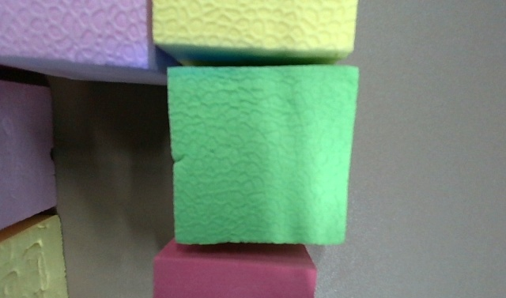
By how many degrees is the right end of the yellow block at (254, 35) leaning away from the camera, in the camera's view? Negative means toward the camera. -1
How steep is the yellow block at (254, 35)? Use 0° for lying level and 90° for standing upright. 0 deg
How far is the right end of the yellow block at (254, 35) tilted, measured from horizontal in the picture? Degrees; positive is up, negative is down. -2
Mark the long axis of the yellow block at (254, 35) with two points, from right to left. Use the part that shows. (354, 38) and (153, 32)
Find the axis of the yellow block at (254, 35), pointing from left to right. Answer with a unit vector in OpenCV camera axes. [1.00, 0.03, -0.01]
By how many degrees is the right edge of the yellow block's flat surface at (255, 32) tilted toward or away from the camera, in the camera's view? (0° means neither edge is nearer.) 0 deg
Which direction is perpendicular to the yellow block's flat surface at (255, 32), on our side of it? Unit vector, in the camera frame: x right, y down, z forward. [-0.01, 0.09, -1.00]
